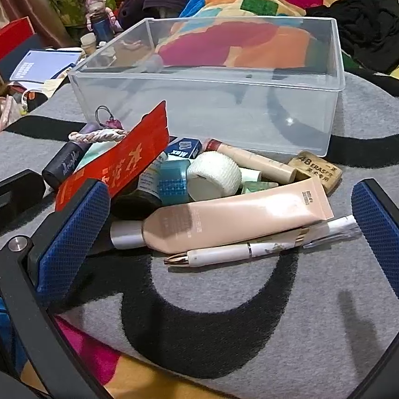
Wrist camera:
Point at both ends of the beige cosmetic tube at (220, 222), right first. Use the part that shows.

(328, 195) and (110, 238)

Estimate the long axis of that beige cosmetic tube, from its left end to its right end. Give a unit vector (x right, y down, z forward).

x=0.96, y=-0.20, z=-0.20

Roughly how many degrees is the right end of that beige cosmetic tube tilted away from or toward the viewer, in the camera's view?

10° toward the viewer

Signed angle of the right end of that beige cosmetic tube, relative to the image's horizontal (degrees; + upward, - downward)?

11

